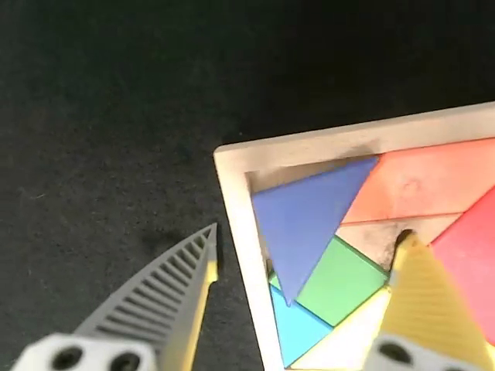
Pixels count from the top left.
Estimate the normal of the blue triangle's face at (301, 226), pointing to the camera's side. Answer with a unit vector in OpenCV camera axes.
(-0.07, 0.44, -0.90)
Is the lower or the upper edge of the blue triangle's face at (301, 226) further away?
the lower edge
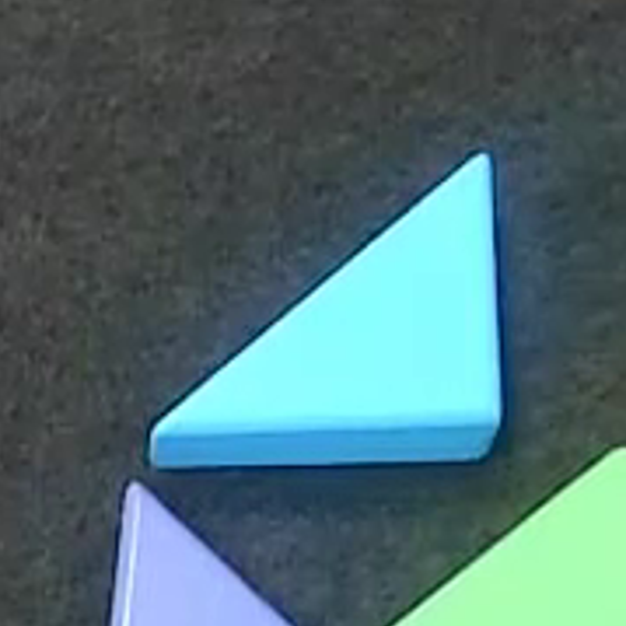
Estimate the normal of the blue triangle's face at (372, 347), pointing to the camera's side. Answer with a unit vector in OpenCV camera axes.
(0.06, -0.60, -0.80)
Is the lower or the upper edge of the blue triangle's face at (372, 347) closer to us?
the lower edge
